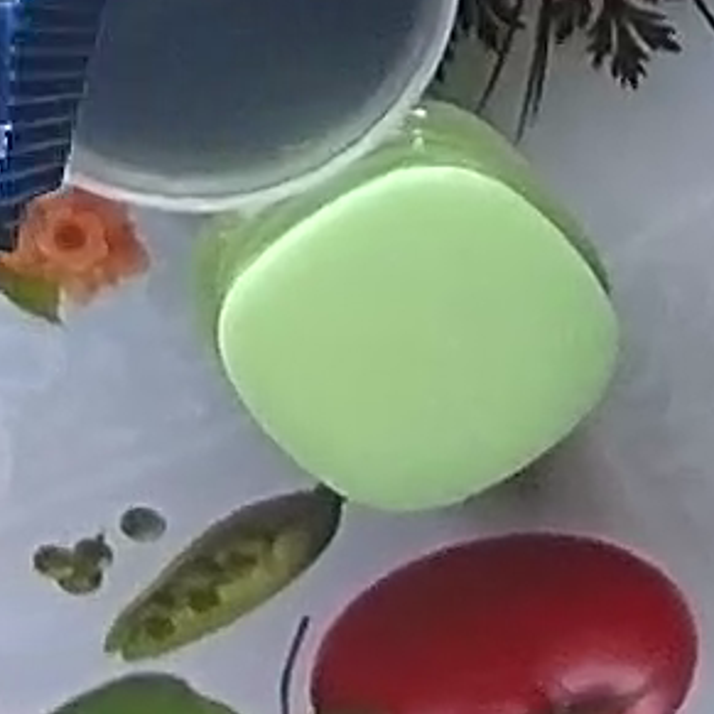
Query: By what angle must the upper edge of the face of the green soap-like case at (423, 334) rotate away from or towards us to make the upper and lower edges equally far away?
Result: Turn it away from us by 17°
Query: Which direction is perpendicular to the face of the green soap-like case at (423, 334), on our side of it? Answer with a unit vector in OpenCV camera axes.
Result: (0.07, 0.31, -0.95)
